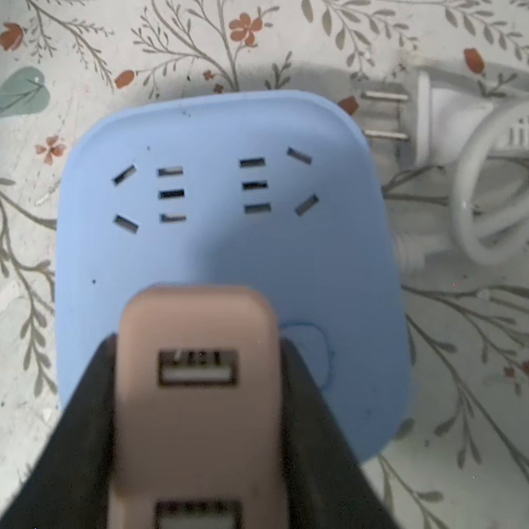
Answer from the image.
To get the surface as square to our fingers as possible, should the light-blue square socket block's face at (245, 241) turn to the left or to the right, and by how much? turn it 8 degrees right
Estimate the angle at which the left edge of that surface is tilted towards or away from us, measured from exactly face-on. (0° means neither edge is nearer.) 0 degrees
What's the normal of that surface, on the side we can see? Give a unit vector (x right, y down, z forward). [0.04, 0.02, -1.00]
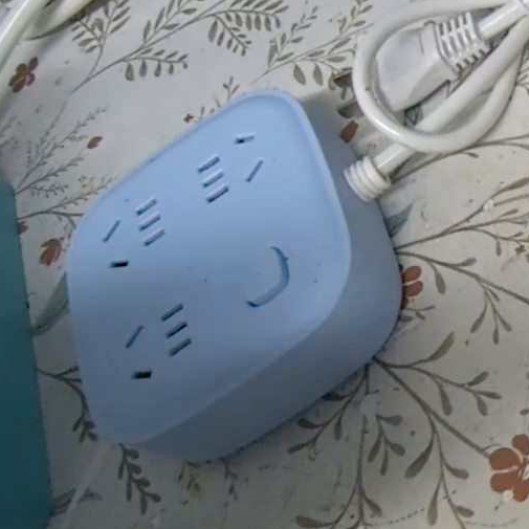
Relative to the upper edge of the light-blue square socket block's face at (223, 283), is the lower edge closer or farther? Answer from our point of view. closer
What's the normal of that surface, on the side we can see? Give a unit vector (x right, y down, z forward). [-0.66, -0.38, -0.65]
